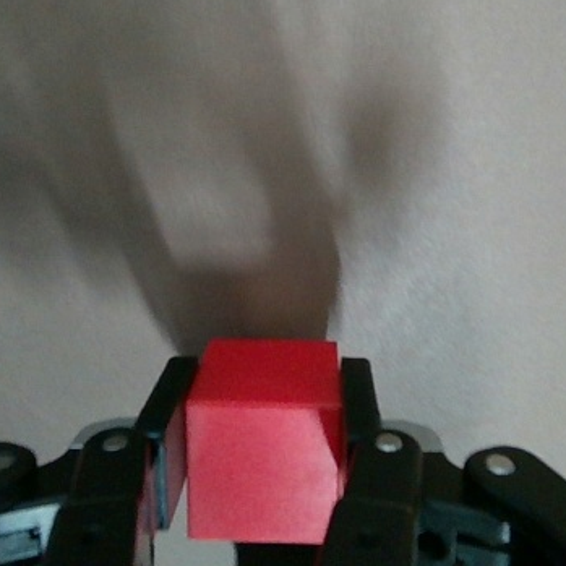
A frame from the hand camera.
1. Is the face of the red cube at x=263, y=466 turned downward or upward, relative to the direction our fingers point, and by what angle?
downward by 4°
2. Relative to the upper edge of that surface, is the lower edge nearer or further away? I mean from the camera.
further away
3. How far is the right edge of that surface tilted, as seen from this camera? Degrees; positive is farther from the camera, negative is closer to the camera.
-4
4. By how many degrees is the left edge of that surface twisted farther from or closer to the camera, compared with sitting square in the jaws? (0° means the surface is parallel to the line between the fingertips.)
0°
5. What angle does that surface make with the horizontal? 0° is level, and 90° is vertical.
12°
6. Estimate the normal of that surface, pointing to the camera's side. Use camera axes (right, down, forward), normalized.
(-0.03, 0.30, -0.95)
